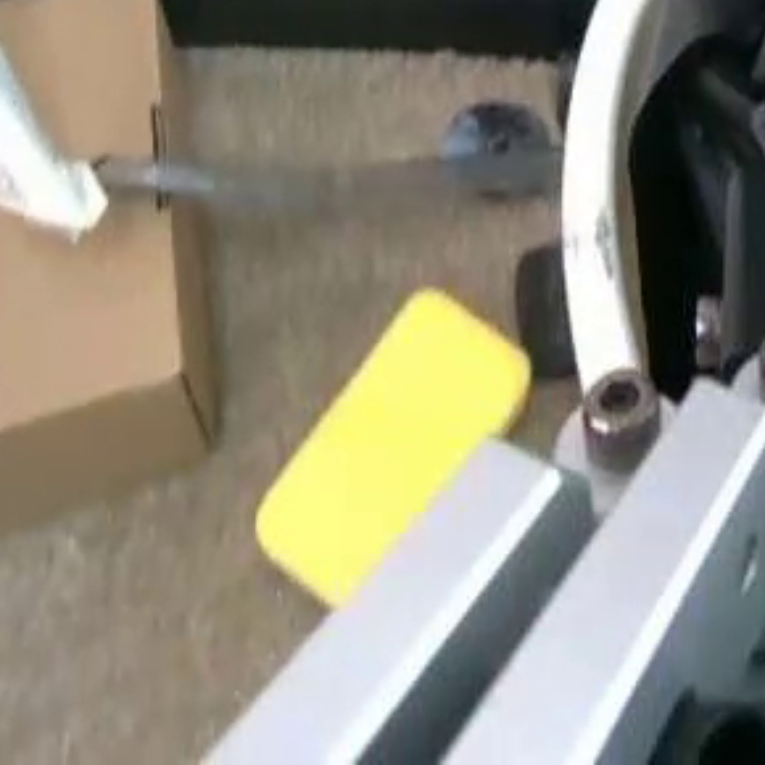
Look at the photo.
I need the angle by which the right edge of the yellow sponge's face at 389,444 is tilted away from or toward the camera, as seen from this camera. 6° toward the camera
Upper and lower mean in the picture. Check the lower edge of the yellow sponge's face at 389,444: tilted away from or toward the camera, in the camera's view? Toward the camera
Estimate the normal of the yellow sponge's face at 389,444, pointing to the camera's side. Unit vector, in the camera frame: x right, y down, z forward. x=-0.10, y=-0.42, z=-0.90
